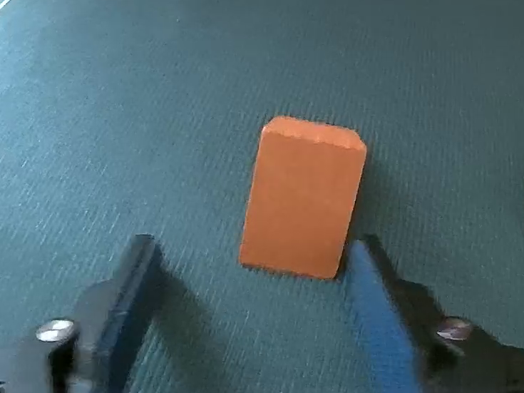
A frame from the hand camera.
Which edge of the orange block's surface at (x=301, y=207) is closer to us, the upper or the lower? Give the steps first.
Normal (right, down, forward): (-0.12, 0.38, -0.92)
Result: upper
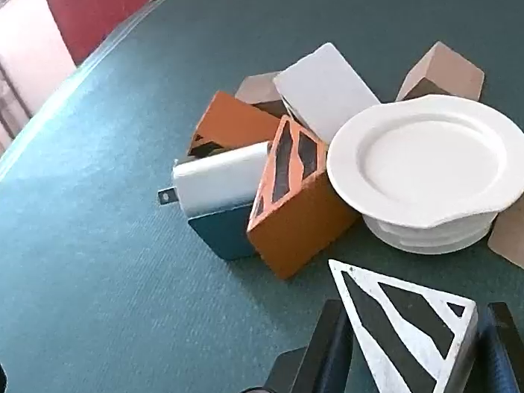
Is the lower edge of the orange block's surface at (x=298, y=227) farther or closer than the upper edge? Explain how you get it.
Normal (right, down, forward): (0.40, 0.46, -0.79)
Result: farther
